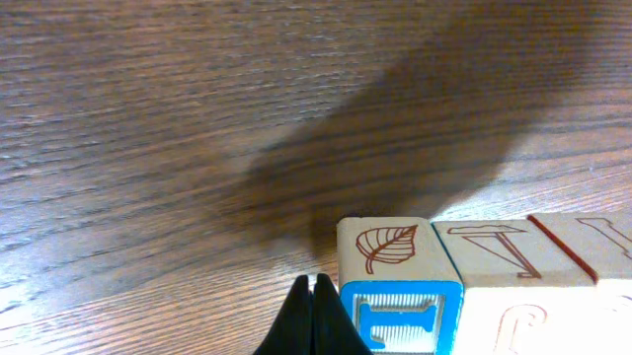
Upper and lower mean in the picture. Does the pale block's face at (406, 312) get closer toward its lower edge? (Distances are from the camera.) No
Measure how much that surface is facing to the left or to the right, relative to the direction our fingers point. Left by 2°
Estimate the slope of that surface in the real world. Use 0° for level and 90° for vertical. 24°
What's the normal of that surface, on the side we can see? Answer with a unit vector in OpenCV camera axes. (-0.04, 0.34, -0.94)
